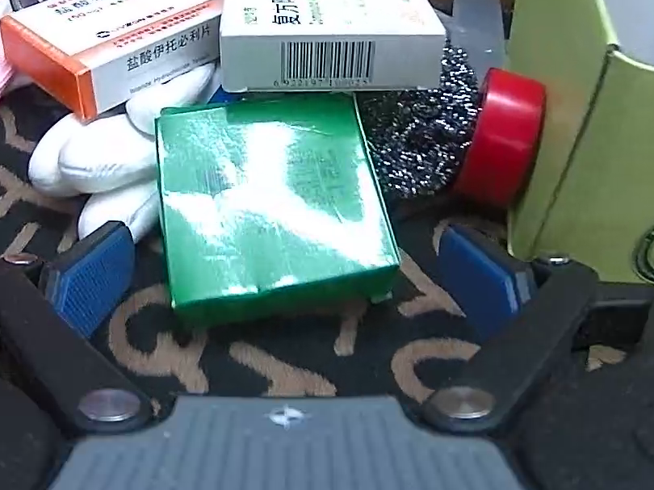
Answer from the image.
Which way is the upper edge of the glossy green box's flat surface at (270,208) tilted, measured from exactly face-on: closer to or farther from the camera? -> Farther.
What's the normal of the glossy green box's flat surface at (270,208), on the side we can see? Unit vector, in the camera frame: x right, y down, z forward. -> [0.06, -0.41, -0.91]
